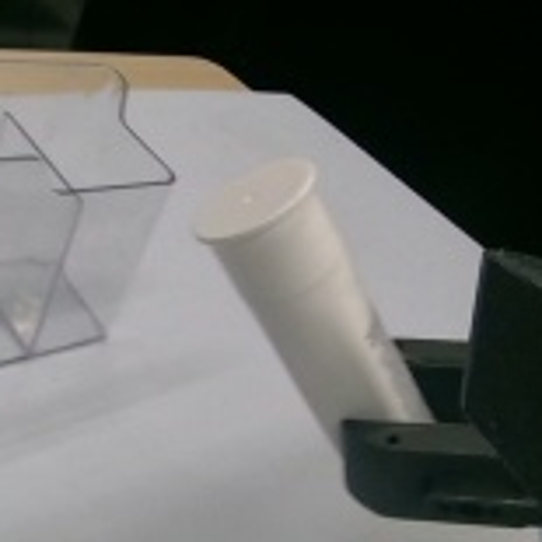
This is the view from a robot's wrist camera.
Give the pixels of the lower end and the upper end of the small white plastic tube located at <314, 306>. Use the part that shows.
<387, 442> and <243, 175>
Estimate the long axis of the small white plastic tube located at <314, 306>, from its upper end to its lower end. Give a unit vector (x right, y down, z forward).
[0.42, 0.75, 0.50]
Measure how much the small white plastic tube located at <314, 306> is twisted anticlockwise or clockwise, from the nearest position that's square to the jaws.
Anticlockwise by 30°
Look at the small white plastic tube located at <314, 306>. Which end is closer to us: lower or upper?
Upper
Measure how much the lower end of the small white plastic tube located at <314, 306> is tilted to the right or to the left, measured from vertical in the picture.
Right by 28°
